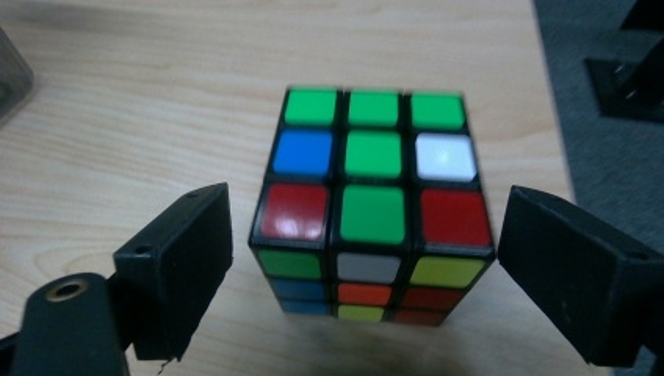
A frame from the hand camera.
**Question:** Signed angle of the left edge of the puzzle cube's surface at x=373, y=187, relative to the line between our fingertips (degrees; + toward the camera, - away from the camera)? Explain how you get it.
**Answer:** Normal (right, down, forward): [-0.03, -0.57, -0.82]
Line between the fingertips: [1.00, 0.01, 0.01]
Result: -2

